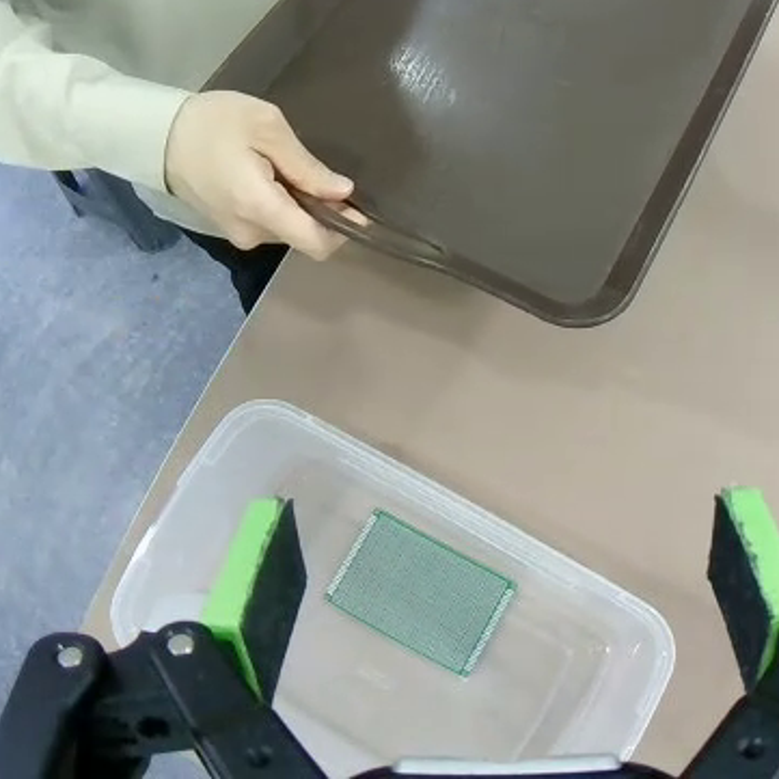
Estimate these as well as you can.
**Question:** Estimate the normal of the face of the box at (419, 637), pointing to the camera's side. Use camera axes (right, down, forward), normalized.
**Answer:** x=-0.13, y=-0.25, z=-0.96

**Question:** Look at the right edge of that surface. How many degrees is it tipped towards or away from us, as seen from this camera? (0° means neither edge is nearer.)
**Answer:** 5° towards us.

